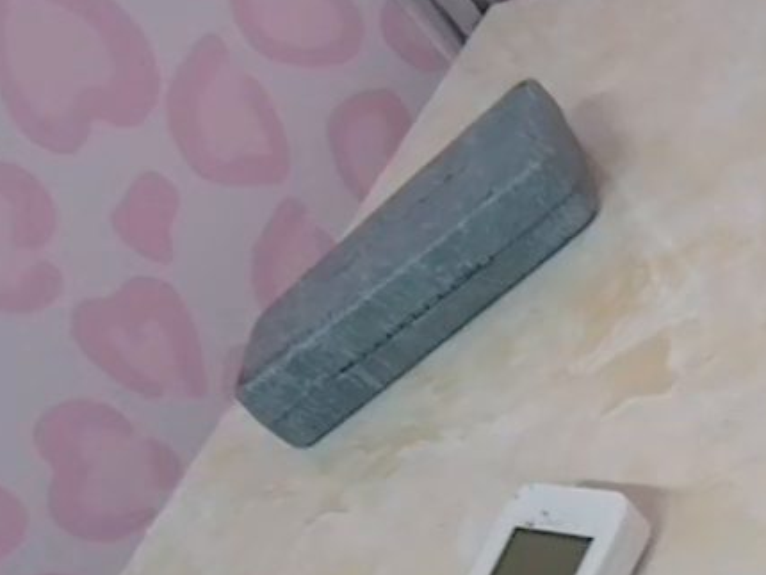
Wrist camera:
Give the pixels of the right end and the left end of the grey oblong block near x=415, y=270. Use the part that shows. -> x=576, y=132 and x=250, y=411
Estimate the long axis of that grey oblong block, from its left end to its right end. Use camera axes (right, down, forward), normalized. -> (0.73, -0.61, -0.30)
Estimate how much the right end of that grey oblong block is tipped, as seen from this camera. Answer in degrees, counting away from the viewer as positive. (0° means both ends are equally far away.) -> -17
